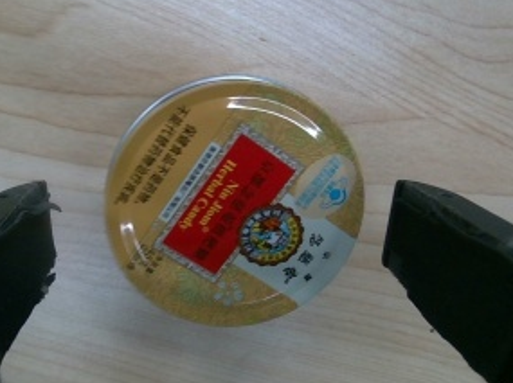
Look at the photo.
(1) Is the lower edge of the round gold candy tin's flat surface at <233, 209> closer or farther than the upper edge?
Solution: farther
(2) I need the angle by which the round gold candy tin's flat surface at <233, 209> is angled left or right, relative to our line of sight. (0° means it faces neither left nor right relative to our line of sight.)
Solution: 10° right
